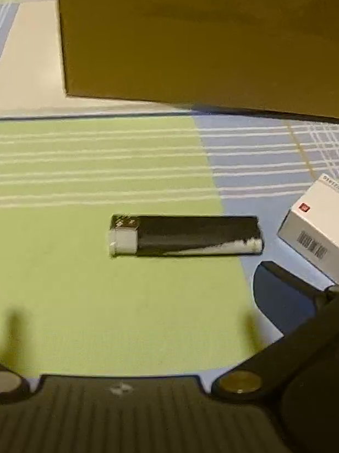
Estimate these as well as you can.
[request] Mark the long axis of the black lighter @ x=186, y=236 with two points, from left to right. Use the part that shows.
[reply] x=108, y=236 and x=263, y=235
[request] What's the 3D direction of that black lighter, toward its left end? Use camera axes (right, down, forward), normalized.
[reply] (-0.99, -0.01, -0.15)
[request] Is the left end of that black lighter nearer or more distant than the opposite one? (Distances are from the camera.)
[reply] Nearer
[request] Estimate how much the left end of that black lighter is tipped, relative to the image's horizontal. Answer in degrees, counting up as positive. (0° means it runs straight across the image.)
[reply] 0
